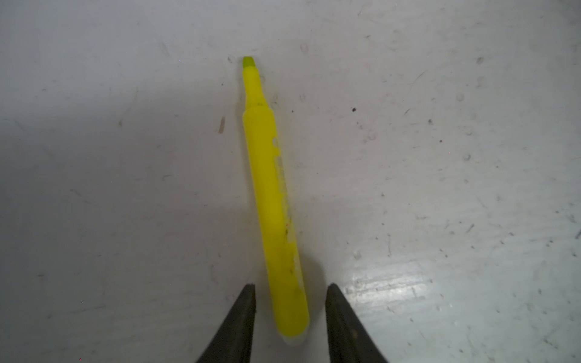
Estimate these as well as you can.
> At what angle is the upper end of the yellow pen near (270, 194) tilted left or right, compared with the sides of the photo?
left by 11 degrees
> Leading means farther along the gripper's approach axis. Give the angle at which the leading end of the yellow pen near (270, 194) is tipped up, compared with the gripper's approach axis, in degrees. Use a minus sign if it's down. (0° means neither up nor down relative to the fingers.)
60
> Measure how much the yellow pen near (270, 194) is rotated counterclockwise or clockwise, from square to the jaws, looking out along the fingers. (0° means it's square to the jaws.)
counterclockwise by 14 degrees
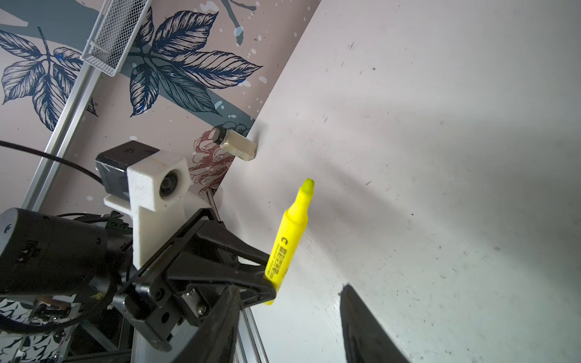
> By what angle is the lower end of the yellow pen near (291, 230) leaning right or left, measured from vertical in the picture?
left by 20 degrees
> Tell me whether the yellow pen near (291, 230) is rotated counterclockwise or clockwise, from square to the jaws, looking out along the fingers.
clockwise
